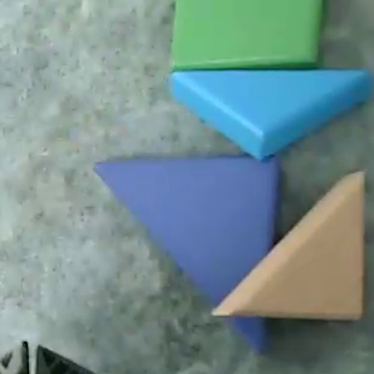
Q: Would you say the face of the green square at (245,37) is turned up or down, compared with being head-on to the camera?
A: up
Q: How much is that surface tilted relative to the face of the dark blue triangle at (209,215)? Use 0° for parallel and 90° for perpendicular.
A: 3°
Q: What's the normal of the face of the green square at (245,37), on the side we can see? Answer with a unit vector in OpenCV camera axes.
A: x=-0.07, y=-0.21, z=-0.98
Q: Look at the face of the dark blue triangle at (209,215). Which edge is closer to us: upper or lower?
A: lower
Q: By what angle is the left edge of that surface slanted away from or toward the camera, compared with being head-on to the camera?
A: away by 4°
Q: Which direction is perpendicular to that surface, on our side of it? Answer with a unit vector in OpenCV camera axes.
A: x=-0.11, y=-0.23, z=-0.97
